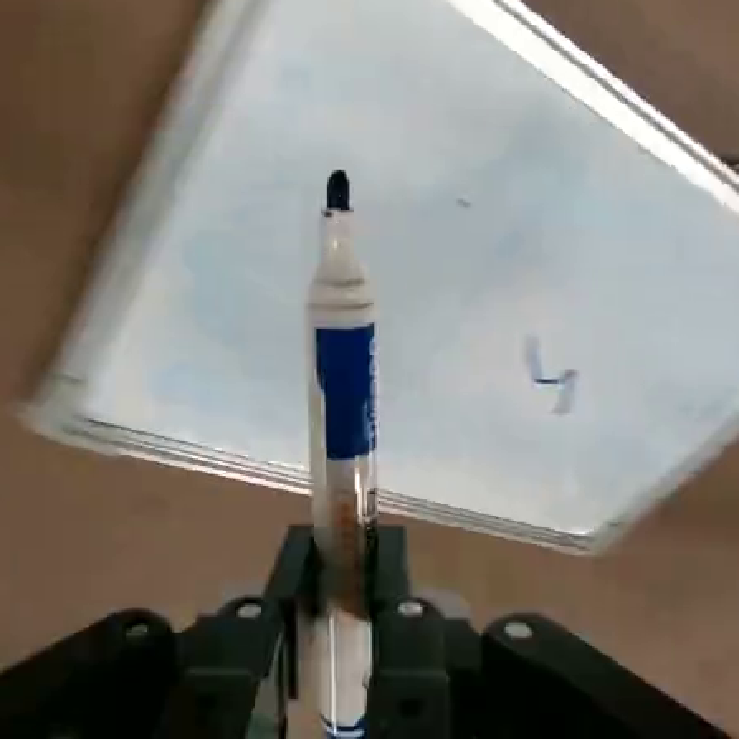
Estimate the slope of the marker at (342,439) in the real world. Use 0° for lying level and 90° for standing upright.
26°
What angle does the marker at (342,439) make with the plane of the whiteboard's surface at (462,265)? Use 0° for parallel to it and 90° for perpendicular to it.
26°
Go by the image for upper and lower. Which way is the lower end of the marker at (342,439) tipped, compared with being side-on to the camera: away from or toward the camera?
away
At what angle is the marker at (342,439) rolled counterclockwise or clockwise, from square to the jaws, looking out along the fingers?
0°
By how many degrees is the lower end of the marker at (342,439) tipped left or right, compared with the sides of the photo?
right by 1°
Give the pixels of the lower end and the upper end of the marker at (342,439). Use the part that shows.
(347,738) and (338,171)
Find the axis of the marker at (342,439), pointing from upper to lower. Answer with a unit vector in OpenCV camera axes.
x=0.01, y=0.97, z=0.26
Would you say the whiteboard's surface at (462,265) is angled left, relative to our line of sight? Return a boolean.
false
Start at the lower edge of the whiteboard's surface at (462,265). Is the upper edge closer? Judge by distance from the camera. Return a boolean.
true
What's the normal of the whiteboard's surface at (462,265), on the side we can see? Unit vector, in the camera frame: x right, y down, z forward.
x=0.18, y=0.65, z=-0.74
